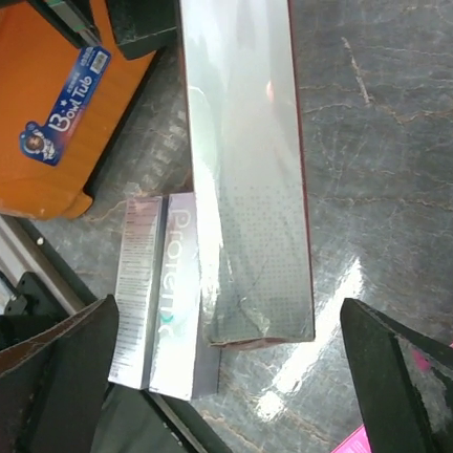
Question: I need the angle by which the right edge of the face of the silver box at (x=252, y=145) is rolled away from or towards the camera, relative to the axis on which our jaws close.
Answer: away by 3 degrees

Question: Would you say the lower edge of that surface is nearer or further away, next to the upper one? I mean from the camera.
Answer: nearer

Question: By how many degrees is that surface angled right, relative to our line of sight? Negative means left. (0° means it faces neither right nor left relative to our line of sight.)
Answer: 6

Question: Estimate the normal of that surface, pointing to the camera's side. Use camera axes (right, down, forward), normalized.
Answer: (0.03, -0.12, -0.99)

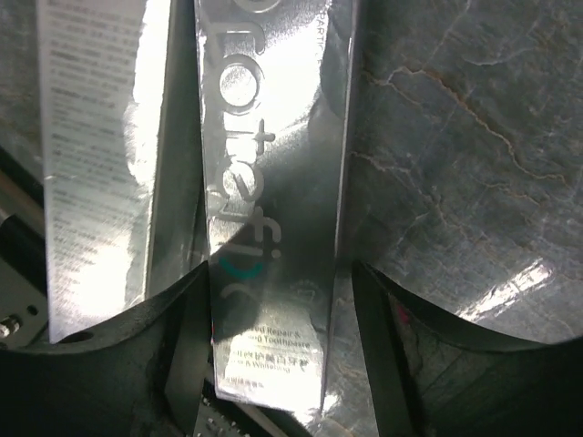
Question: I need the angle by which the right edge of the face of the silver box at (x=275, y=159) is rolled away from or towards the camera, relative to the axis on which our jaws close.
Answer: towards by 10 degrees

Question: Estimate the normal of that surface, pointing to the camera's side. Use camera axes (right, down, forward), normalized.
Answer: (-0.16, 0.32, -0.93)

